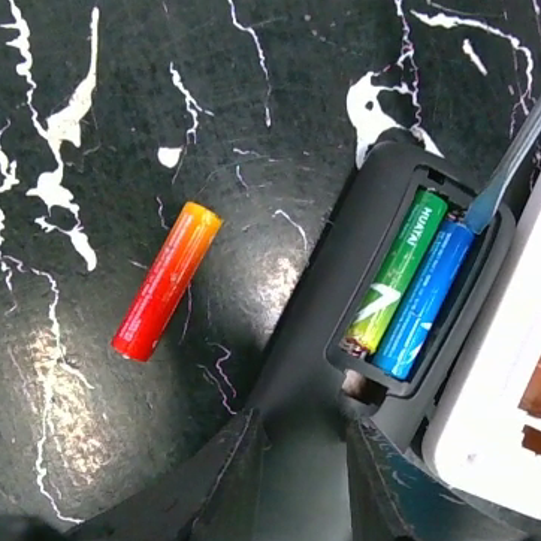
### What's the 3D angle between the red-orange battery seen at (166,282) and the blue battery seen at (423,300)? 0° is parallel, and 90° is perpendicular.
2°.

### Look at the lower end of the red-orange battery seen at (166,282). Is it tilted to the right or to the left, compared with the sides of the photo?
Left.

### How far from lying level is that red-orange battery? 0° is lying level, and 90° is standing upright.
1°.

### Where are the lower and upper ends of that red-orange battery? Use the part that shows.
(126,356) and (205,209)

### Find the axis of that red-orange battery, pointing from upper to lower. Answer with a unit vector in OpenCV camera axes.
x=-0.48, y=0.88, z=-0.05

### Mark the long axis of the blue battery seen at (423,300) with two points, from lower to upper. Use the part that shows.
(386,372) and (462,224)

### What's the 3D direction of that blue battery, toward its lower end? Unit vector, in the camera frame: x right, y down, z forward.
x=-0.45, y=0.89, z=-0.05

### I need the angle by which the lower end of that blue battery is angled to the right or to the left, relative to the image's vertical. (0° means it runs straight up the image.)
27° left.

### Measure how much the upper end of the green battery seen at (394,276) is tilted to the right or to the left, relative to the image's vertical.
27° right.

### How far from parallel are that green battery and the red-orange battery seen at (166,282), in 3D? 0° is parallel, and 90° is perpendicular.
2°.

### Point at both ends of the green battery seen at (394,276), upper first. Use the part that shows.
(436,194) and (355,354)

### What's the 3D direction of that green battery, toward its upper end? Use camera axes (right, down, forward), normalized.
x=0.45, y=-0.89, z=0.05

